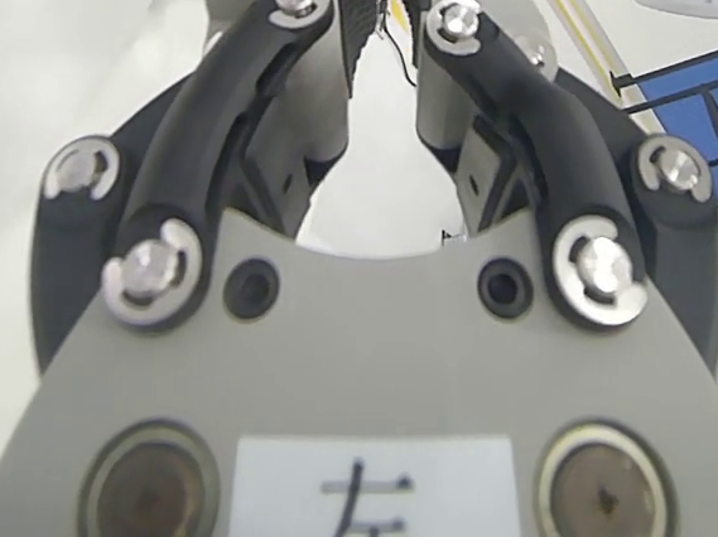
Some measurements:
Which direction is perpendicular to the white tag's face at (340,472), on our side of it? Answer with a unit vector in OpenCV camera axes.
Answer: [0.05, -0.42, -0.91]
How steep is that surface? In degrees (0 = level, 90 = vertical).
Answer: 55 deg.
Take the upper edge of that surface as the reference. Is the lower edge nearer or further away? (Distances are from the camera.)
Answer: Nearer.
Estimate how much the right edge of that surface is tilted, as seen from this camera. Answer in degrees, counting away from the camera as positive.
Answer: 2
